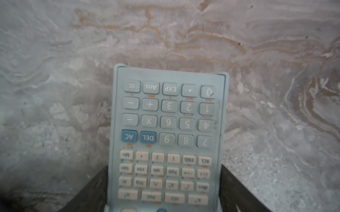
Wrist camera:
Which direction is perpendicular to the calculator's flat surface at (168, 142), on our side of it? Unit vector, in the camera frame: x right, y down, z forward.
(0.08, 0.03, -1.00)
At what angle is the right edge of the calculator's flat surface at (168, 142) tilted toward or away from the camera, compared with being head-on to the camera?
4 degrees away from the camera
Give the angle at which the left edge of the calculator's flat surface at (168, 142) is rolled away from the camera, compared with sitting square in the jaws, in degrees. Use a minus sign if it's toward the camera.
0
